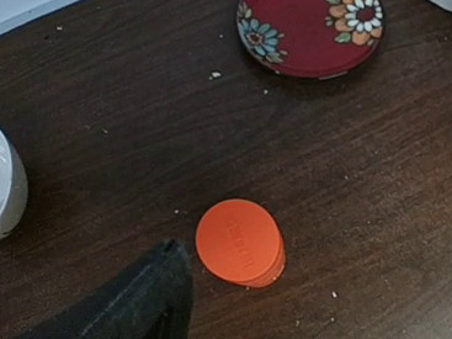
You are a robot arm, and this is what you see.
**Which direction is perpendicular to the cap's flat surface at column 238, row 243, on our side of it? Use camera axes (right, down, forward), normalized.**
x=-0.15, y=-0.31, z=-0.94

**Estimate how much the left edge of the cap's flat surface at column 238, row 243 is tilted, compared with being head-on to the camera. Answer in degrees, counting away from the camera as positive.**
8

